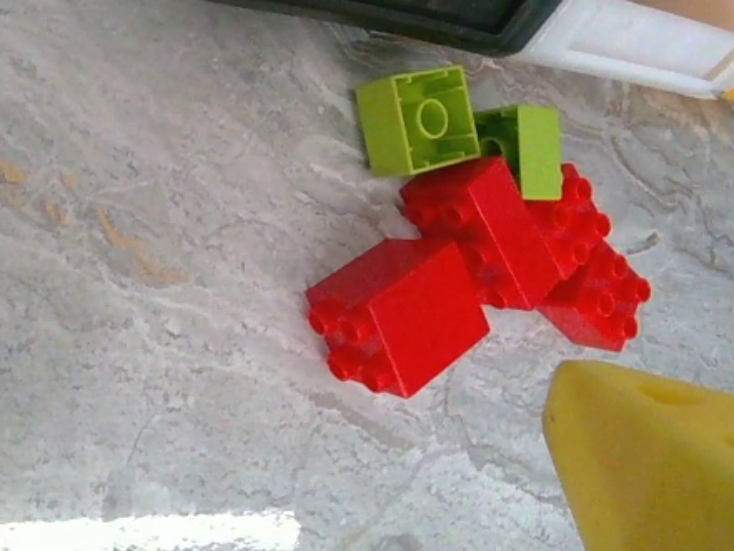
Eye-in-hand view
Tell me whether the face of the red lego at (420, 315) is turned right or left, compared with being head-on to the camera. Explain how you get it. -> Normal (right, down, forward): (0.62, 0.06, -0.78)
Result: right
